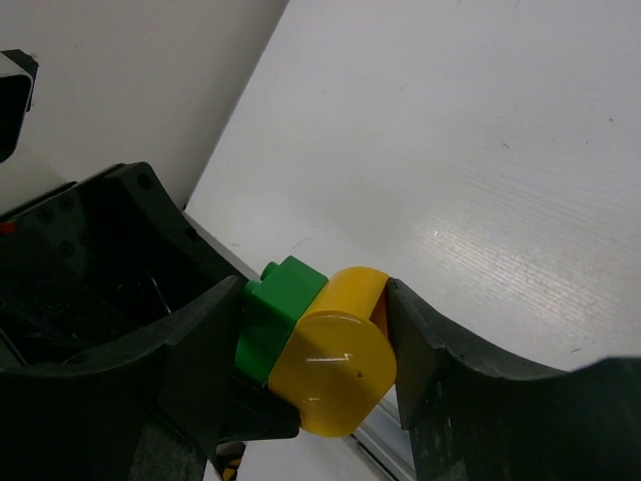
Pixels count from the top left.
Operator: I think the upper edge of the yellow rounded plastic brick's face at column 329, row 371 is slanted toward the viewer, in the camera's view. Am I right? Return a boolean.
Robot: true
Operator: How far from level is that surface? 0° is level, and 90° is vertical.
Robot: 40 deg
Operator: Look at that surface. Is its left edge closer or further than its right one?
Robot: further
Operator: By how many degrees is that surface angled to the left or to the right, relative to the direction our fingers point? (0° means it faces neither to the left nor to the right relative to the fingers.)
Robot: 19 deg to the left
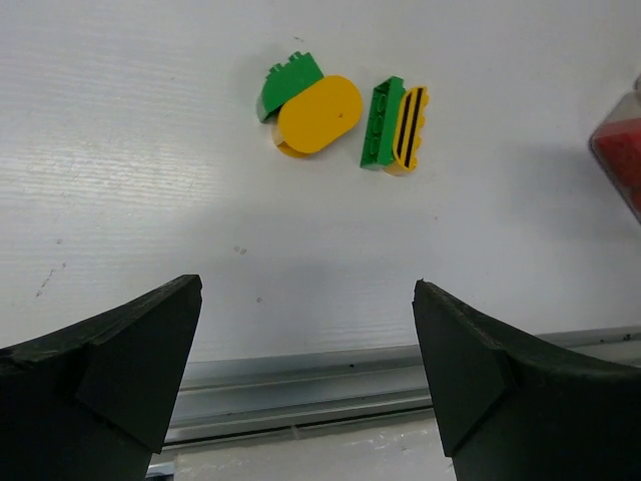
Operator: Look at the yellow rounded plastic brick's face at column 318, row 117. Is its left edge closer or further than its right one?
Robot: closer
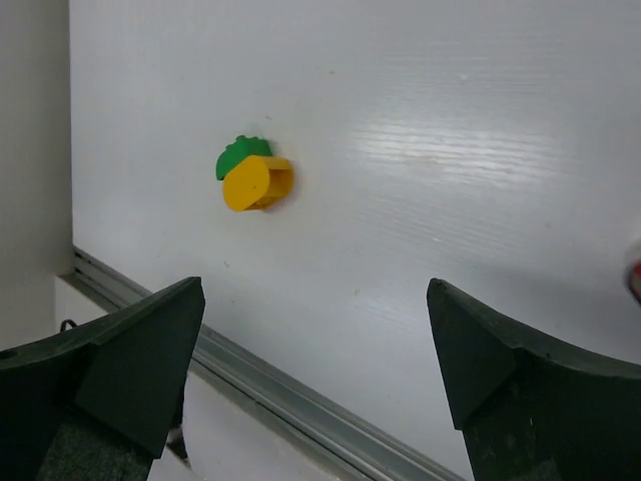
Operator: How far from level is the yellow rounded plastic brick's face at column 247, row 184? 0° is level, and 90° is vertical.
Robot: 1 deg
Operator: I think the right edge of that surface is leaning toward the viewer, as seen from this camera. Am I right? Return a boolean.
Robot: true
